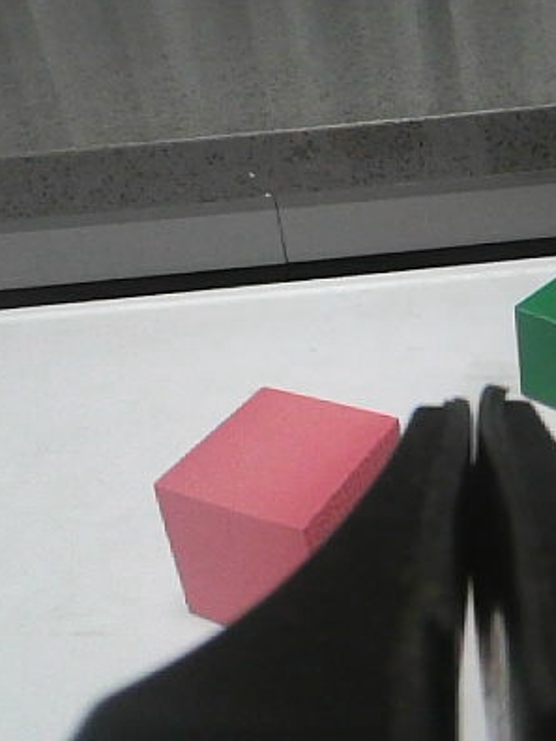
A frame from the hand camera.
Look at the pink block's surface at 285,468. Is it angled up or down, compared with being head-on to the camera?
up
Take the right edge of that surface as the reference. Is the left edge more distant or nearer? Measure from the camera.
more distant
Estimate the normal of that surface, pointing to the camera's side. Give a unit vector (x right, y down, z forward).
x=-0.19, y=-0.82, z=-0.54
